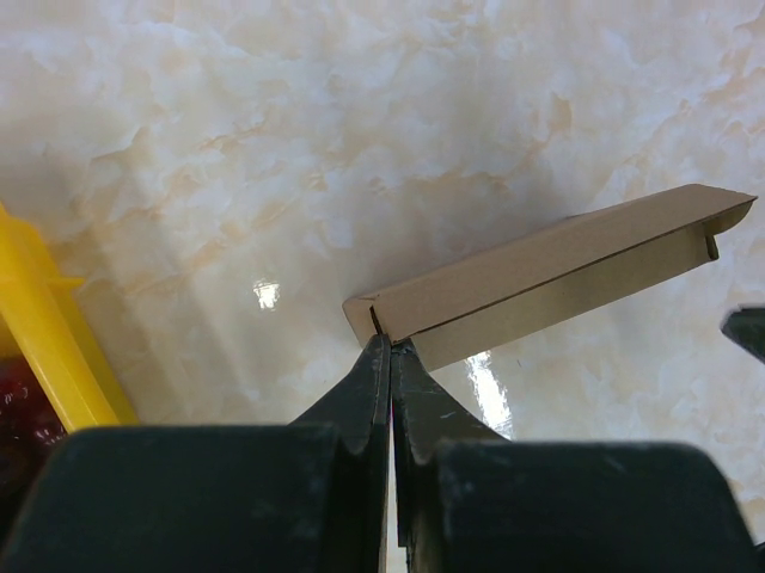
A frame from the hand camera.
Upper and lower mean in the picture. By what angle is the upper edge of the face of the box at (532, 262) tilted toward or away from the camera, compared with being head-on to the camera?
away from the camera by 54°
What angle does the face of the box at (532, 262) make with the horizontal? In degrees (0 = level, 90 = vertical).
58°
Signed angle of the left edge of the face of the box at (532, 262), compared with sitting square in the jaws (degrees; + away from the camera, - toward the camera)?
10
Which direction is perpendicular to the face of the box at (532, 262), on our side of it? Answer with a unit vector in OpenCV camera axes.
(-0.20, -0.78, -0.59)
